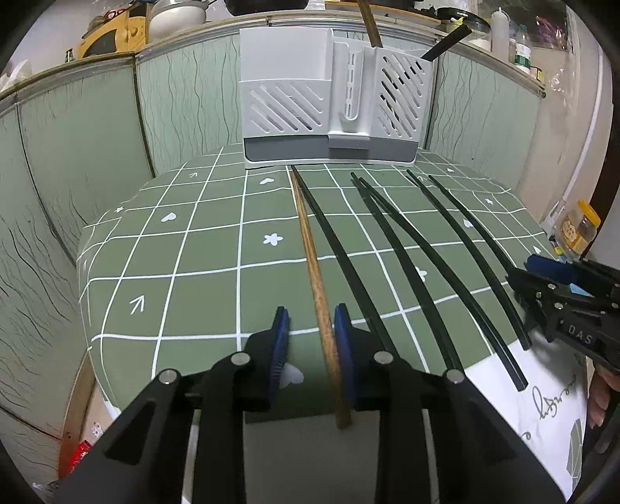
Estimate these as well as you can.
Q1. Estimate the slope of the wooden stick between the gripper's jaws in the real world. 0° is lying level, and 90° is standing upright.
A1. 1°

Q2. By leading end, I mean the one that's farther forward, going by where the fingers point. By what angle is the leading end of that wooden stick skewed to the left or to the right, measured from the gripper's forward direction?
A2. to the left by 9°

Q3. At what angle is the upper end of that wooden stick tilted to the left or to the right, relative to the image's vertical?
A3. to the left by 12°

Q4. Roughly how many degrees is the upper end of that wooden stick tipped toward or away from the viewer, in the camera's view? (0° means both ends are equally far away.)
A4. away from the viewer by 47°

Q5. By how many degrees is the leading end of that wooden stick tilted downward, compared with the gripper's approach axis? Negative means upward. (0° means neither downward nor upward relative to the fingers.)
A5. -30

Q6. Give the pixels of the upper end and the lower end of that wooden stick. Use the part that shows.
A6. (294, 173) and (346, 428)

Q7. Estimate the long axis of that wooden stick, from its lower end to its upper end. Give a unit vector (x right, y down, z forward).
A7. x=-0.14, y=-0.69, z=0.71

